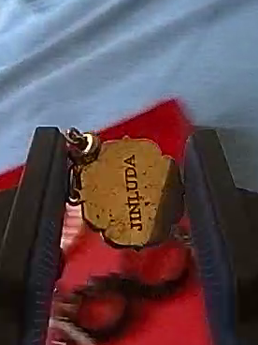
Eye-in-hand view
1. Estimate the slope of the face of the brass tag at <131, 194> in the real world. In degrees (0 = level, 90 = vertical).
37°
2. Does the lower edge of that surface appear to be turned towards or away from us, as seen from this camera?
towards
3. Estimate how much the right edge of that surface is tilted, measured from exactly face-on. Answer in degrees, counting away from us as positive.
-2
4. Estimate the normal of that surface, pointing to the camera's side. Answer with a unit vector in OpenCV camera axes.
x=-0.03, y=-0.37, z=-0.93
